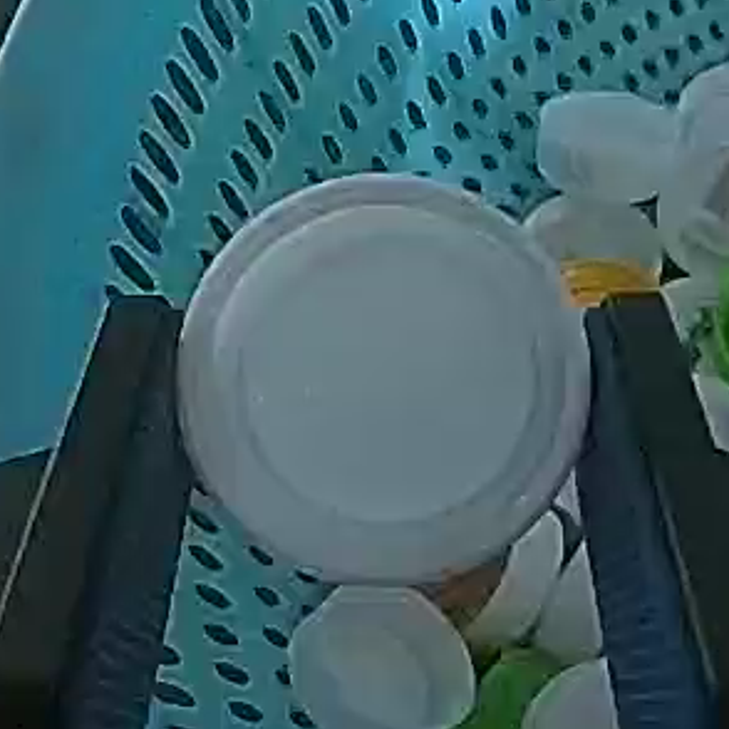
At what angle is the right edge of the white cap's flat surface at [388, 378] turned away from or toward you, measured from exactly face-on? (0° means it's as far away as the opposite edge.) Away by 1 deg.
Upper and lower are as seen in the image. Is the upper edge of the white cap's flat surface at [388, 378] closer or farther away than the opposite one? Farther away.
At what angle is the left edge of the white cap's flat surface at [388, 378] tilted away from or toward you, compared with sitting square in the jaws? 0 deg.
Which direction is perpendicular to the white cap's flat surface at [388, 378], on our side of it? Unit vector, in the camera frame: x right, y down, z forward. (0.01, -0.32, -0.95)
